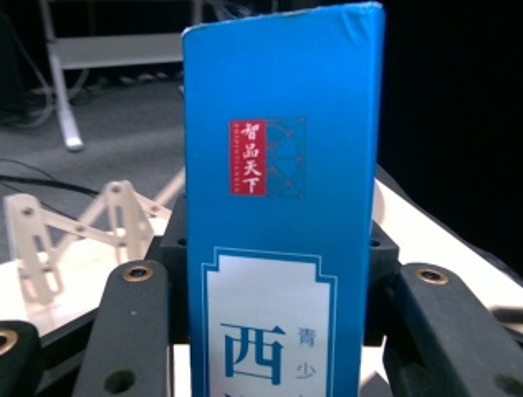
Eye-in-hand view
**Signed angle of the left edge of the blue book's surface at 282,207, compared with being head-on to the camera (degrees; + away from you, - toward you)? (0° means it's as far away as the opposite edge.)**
6

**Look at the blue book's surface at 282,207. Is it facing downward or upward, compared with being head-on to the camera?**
down

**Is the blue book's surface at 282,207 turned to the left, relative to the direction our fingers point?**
yes

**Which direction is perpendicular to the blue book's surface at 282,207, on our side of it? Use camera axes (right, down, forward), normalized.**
x=-0.16, y=0.18, z=-0.97

